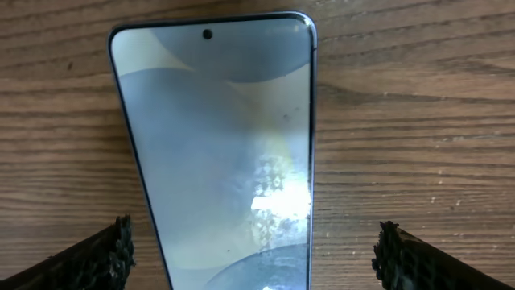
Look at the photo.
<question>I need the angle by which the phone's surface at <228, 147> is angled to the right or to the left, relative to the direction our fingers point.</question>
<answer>1 deg left.</answer>
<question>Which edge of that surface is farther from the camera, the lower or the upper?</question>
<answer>Lower.</answer>
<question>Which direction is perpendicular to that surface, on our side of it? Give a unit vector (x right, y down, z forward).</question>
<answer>x=-0.02, y=0.38, z=-0.92</answer>
